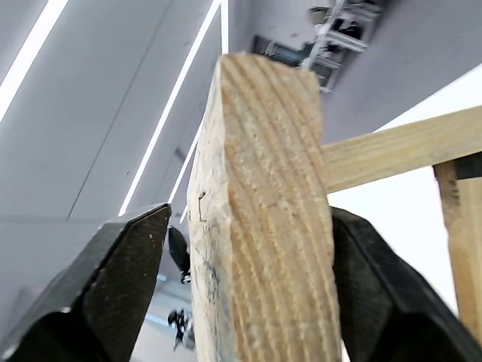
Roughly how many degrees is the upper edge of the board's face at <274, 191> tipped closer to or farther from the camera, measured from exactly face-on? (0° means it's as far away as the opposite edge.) farther by 12°
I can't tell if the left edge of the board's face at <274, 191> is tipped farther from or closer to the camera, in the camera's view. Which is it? closer
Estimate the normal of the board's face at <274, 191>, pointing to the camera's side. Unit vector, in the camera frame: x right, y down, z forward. (0.16, -0.24, -0.96)
